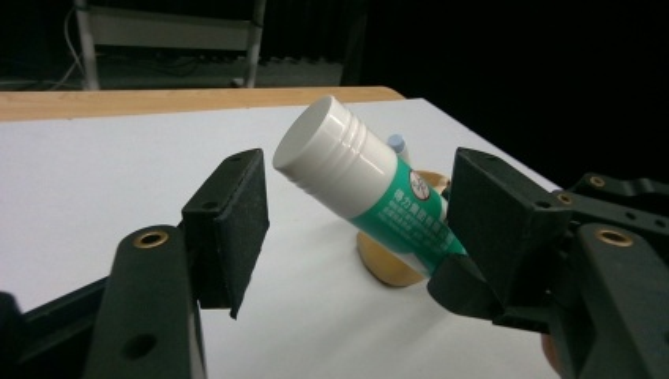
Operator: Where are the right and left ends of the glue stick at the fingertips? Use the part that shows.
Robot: (454, 263) and (298, 117)
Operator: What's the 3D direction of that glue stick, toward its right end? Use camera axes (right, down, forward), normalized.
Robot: [0.69, 0.60, 0.42]
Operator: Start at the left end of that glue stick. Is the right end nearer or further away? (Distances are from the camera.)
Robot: further away
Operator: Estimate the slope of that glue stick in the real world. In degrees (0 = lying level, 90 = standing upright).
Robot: 31 deg
